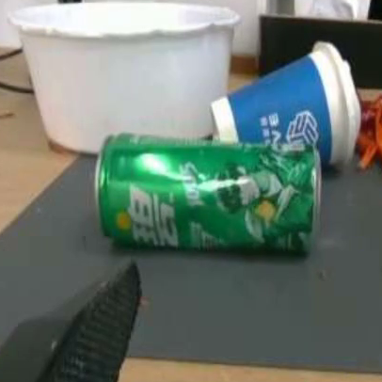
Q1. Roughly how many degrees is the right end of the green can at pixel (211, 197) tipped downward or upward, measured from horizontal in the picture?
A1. Down by 5 deg

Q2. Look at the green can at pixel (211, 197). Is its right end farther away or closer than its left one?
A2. Closer

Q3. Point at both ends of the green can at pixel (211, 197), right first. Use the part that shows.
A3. (319, 206) and (95, 188)

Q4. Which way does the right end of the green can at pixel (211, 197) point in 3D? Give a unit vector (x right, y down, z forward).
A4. [0.98, 0.06, -0.18]

